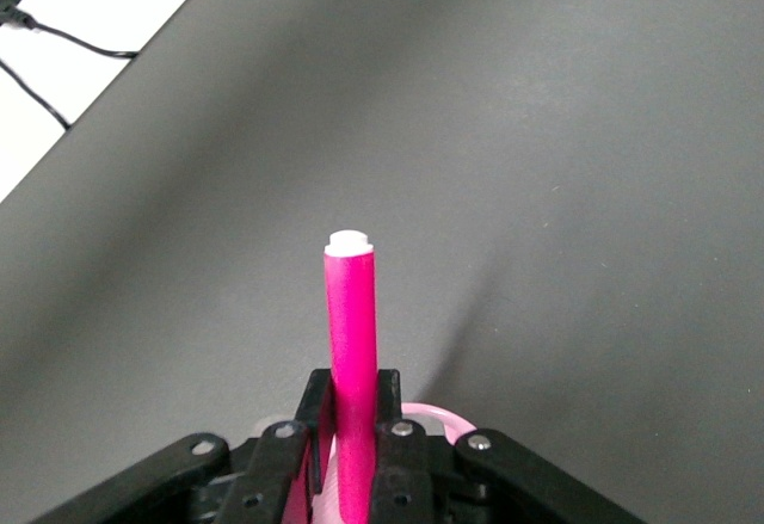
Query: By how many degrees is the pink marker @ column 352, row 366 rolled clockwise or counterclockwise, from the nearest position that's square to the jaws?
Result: Counterclockwise by 1 deg.
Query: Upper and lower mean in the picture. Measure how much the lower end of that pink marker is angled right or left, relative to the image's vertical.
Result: Right by 3 deg.
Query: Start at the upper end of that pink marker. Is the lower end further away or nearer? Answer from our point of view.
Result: Further away.
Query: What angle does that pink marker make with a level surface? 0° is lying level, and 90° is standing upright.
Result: 24 deg.
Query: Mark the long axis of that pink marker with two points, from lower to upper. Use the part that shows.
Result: column 361, row 523 and column 345, row 230
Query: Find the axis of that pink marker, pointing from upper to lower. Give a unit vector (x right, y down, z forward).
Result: [0.04, 0.99, 0.14]
